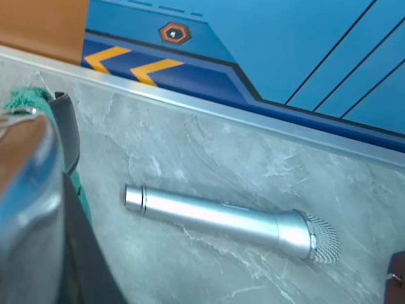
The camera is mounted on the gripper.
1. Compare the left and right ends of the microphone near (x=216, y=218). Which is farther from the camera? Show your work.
Ends: right (x=340, y=248); left (x=123, y=195)
Axis, left to right (right, down, forward): (0.96, 0.10, 0.26)
Result: right
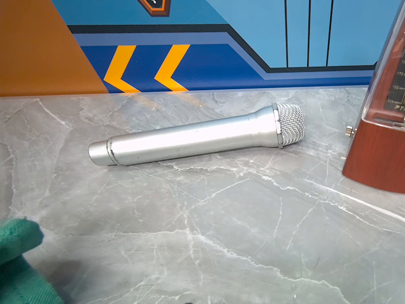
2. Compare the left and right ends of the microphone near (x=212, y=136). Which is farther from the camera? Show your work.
Ends: right (x=303, y=121); left (x=89, y=157)
Axis, left to right (right, down, forward): (0.93, -0.20, -0.31)
Result: left
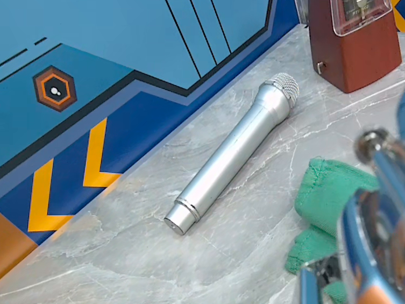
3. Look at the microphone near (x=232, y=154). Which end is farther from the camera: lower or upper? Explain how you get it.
Ends: upper (x=293, y=79); lower (x=172, y=229)
Axis, lower to upper (right, down, forward): (0.61, -0.68, 0.41)
Result: upper
